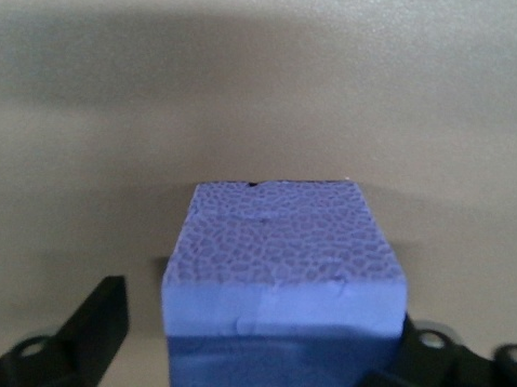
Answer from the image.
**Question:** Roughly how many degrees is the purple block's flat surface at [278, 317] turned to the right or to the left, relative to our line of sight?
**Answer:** Right by 4°.

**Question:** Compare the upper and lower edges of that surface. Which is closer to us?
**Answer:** Upper.

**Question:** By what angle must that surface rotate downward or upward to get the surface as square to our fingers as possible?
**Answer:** Turn it up by 10°.

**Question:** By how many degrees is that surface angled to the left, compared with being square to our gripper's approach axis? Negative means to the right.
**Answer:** -2

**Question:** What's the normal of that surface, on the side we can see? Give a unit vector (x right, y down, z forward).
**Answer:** x=0.01, y=0.42, z=-0.91

